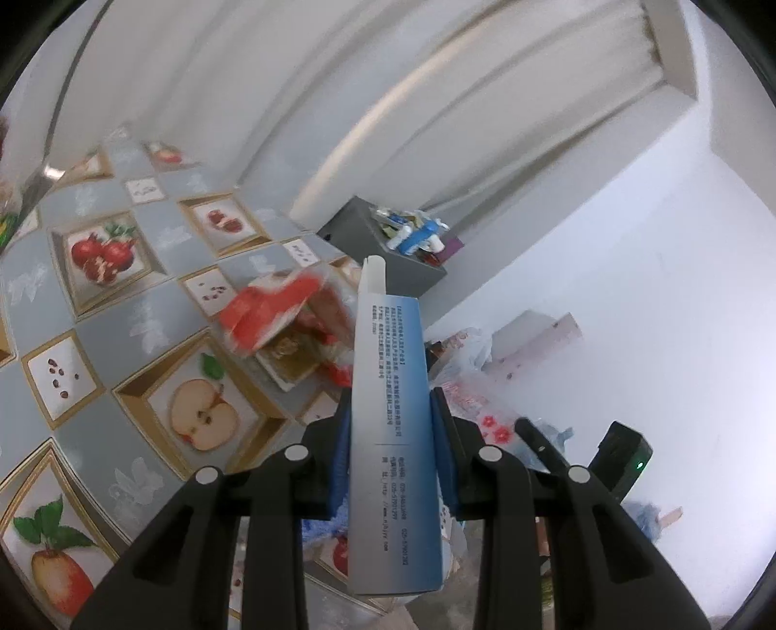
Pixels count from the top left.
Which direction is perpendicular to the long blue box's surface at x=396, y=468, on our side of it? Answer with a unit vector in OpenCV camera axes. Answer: [0.10, -0.73, -0.68]
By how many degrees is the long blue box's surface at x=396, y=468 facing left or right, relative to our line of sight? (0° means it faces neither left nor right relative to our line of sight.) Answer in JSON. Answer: {"direction": "right", "degrees": 7}
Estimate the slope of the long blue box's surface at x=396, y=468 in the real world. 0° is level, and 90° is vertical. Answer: 37 deg
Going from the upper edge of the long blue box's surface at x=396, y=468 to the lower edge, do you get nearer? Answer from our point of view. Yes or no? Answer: yes
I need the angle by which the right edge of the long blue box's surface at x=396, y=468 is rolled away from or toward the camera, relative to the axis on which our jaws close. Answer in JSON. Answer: {"direction": "away", "degrees": 5}
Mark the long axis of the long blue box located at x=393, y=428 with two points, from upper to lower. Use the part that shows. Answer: x=389, y=256 and x=396, y=596
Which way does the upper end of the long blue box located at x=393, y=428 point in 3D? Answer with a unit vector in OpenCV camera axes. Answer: [-0.01, -0.69, 0.72]
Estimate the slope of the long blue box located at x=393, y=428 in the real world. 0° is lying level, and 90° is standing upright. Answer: 4 deg
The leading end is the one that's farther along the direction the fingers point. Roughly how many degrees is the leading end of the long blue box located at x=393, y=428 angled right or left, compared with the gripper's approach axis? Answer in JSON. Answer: {"direction": "none", "degrees": 0}
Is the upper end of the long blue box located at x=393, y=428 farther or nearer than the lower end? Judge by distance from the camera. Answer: farther
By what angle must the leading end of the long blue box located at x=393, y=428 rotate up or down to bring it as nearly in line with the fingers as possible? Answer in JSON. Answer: {"turn": "down", "degrees": 31}
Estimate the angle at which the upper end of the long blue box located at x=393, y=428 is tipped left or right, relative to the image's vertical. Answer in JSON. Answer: {"direction": "left", "degrees": 1}
